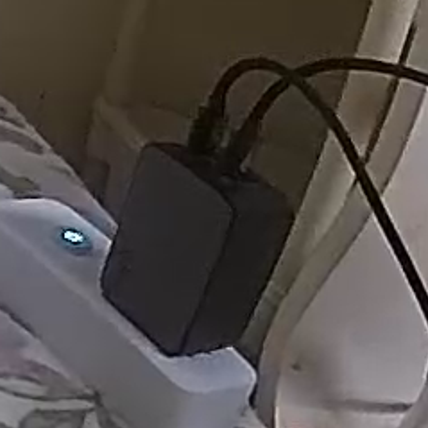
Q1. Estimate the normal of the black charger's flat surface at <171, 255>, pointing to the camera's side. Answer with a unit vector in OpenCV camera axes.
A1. (-0.58, 0.09, -0.81)

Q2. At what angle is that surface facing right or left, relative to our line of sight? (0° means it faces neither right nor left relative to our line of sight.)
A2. 38 deg left

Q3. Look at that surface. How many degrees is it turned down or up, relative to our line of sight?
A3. 9 deg down

